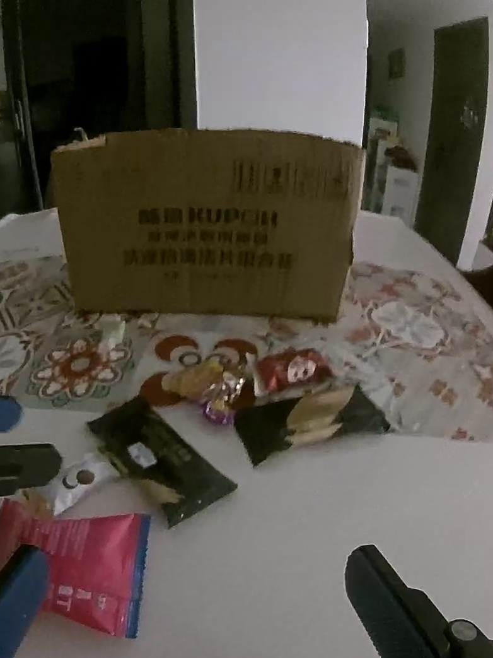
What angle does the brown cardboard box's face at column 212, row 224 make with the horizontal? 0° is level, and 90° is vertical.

89 degrees

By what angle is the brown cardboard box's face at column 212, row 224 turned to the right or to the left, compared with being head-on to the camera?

4 degrees to the left

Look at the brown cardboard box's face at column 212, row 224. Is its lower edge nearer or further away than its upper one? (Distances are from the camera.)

Further away

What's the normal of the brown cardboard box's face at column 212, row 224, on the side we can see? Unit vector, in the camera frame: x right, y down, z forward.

[-0.01, 0.55, -0.84]

